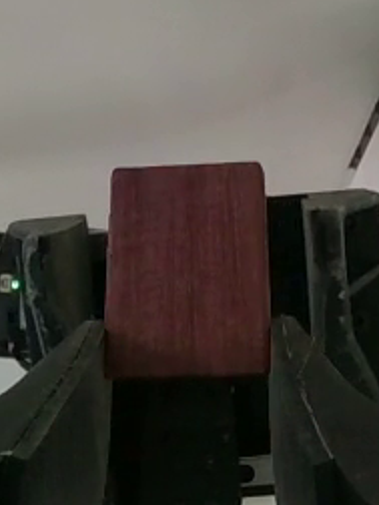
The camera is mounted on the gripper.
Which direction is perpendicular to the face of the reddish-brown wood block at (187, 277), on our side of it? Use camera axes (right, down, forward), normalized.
[-0.05, -0.33, -0.94]
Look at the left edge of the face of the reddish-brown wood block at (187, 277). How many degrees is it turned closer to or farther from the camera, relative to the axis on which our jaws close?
0 deg.
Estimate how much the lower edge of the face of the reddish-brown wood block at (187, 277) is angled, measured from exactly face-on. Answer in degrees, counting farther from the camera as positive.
-18
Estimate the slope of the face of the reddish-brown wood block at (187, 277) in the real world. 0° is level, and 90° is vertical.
71 deg.
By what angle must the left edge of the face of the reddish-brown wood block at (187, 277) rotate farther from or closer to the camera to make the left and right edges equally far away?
Turn it closer to the camera by 3 deg.
